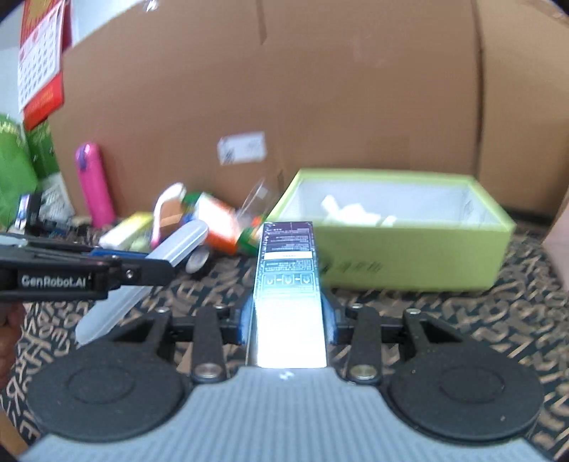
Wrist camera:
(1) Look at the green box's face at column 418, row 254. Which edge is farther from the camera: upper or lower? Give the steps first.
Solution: Normal (right, down, forward): x=-0.25, y=0.53, z=-0.81
Result: lower
